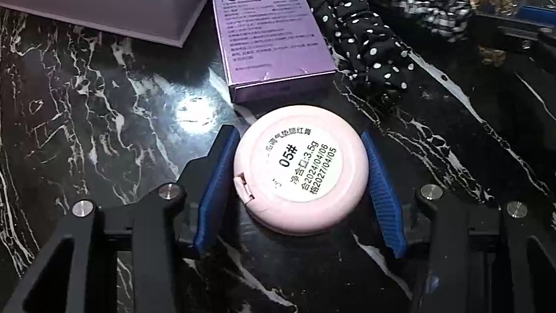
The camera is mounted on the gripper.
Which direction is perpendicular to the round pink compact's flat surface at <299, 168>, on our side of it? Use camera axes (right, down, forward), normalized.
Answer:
(-0.01, -0.32, -0.95)
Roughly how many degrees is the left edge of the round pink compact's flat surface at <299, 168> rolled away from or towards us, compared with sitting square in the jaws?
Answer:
Towards by 2°
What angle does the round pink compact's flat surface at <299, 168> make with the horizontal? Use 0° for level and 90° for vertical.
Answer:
2°
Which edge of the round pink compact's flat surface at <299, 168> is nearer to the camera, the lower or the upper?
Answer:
Lower
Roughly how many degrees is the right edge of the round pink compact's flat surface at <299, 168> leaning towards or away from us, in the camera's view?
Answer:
Away by 3°
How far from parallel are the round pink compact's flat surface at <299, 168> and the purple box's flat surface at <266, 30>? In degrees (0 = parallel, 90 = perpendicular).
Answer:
5°
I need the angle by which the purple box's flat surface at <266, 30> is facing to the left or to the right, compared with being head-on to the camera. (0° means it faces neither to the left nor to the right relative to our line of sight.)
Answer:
Right by 5°
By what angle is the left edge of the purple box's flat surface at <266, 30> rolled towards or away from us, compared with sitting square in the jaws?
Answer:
Towards by 7°
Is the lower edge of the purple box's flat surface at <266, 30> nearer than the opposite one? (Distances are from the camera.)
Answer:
Yes
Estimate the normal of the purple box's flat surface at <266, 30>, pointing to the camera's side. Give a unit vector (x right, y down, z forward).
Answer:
(0.09, -0.33, -0.94)
